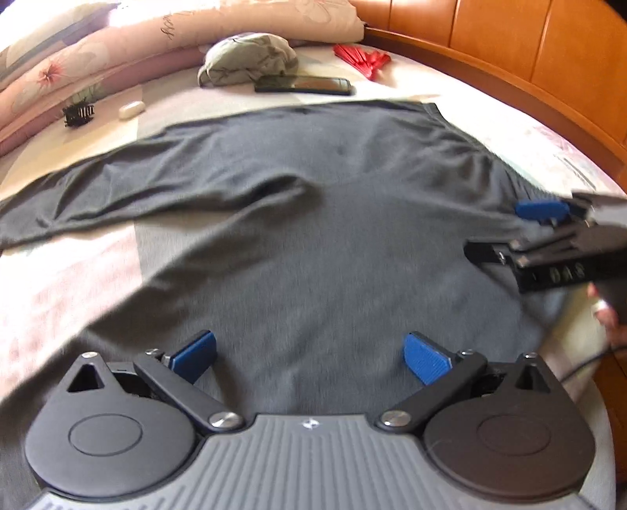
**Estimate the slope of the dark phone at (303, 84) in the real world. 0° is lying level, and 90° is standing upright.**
3°

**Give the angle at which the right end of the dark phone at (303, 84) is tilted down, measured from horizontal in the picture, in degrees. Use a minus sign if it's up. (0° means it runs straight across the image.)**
2

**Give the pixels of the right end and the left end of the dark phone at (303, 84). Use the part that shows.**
(352, 87) and (254, 84)

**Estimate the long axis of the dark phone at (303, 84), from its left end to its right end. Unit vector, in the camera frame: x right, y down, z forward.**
(1.00, 0.04, 0.05)

